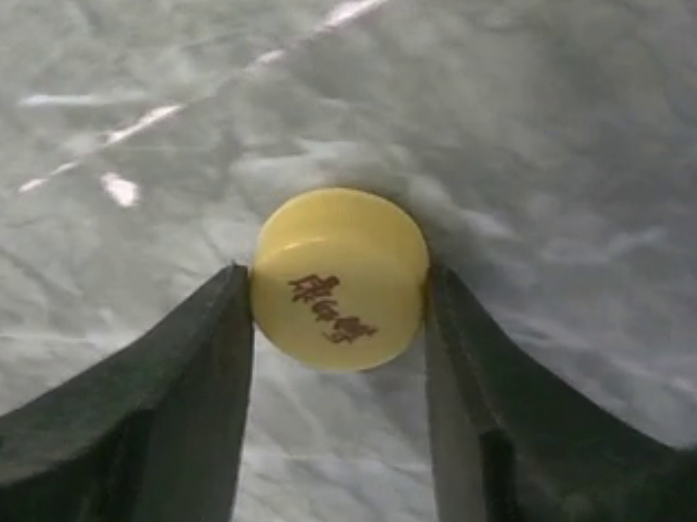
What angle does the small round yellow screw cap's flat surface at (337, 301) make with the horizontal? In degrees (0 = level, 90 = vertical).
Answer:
10°
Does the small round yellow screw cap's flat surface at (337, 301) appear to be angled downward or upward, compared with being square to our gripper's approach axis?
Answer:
up
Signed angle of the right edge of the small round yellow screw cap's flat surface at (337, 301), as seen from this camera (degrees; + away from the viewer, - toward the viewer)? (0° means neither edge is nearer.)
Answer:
-5
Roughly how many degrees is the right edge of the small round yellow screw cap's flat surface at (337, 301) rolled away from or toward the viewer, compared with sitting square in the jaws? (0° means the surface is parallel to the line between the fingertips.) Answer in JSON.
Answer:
{"direction": "toward", "degrees": 2}
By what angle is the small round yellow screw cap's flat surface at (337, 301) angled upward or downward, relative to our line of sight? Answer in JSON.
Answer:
{"direction": "down", "degrees": 38}
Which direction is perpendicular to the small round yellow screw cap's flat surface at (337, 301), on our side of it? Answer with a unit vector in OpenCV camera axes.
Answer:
[-0.07, 0.57, -0.82]
